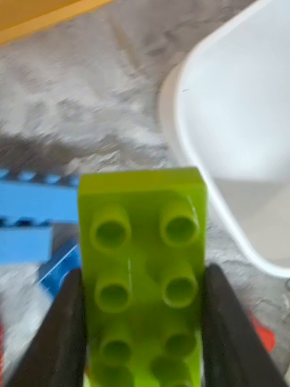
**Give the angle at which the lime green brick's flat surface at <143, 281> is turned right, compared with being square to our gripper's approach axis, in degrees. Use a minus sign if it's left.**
4

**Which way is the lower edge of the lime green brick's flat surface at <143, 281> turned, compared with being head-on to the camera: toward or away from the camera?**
Away

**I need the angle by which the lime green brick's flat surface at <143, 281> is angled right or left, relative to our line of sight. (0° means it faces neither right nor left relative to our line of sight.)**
Right by 6°

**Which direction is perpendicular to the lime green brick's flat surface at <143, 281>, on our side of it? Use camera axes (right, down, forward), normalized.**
x=0.09, y=0.37, z=-0.92

